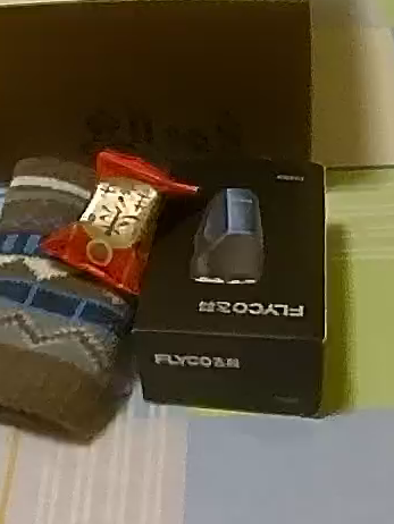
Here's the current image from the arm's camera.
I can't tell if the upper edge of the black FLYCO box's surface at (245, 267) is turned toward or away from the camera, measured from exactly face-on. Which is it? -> Away
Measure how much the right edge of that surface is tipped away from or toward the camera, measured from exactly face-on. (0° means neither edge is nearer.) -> 2 degrees toward
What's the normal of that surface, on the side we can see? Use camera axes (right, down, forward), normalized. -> (-0.06, -0.76, -0.65)
